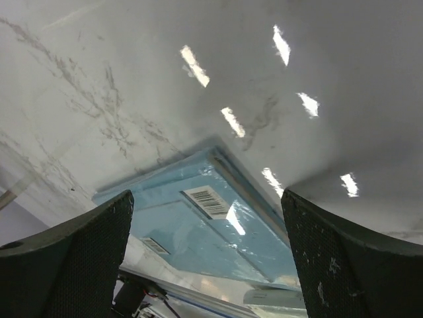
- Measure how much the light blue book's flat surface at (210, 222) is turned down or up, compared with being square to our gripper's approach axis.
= 1 deg down
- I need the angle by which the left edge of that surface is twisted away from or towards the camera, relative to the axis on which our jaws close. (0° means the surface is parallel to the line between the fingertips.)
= 25 deg away from the camera
